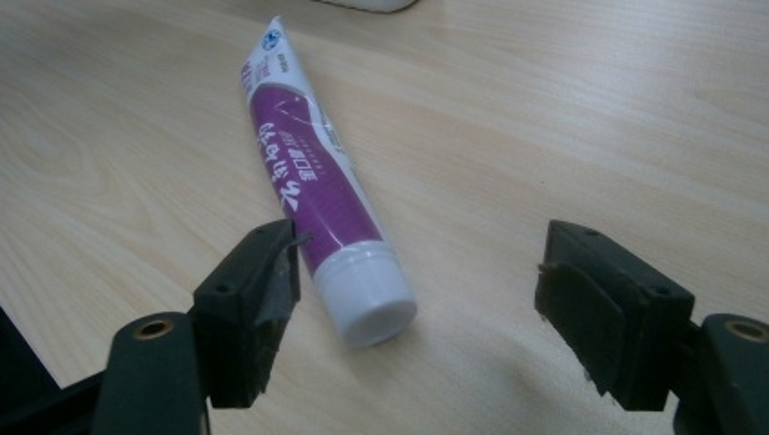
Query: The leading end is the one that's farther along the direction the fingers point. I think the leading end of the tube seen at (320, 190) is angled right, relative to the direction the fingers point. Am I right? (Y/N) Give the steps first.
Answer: Ends: upper (248, 27); lower (385, 339)
Axis, lower to upper (right, down, forward): x=-0.39, y=-0.70, z=0.61
Fingers: x=-0.01, y=-0.31, z=0.95
Result: N
